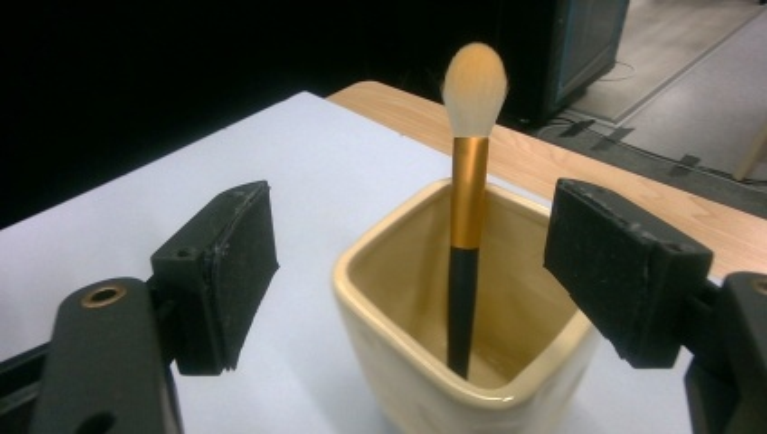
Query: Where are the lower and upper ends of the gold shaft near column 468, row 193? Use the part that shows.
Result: column 465, row 248 and column 472, row 138
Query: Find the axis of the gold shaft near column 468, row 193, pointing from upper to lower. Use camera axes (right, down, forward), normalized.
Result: [-0.03, 0.99, 0.16]
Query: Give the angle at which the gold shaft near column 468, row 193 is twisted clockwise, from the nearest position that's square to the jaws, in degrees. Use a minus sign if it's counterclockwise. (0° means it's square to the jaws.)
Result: 1
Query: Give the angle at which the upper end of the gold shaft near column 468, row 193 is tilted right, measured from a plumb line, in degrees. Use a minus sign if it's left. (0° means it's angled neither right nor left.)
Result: 3
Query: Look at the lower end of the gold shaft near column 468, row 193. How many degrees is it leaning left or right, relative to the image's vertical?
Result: left by 3 deg
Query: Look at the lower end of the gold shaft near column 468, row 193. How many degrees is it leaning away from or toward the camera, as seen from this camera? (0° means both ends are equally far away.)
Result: away from the camera by 6 deg
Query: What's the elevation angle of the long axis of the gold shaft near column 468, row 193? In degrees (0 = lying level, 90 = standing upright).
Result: 56 deg
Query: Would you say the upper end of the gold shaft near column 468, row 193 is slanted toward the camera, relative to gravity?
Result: no
